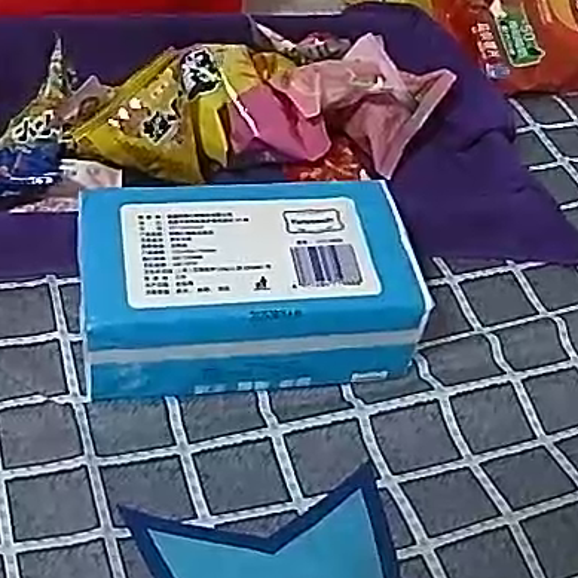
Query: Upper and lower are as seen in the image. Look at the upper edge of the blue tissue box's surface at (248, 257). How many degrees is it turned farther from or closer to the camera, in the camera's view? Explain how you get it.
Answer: Normal (right, down, forward): (0.13, -0.65, -0.75)
Result: 43° farther
